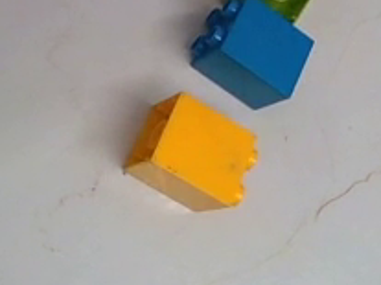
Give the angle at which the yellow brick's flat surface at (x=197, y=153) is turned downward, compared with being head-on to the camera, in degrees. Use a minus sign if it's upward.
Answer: -6
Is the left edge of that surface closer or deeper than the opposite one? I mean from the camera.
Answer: closer
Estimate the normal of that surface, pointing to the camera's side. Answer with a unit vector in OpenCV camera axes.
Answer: (0.39, -0.11, -0.91)
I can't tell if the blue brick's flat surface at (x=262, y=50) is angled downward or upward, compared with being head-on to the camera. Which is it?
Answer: up
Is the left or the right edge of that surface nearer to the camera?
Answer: left
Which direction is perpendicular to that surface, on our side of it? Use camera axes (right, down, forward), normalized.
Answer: (0.42, -0.11, -0.90)
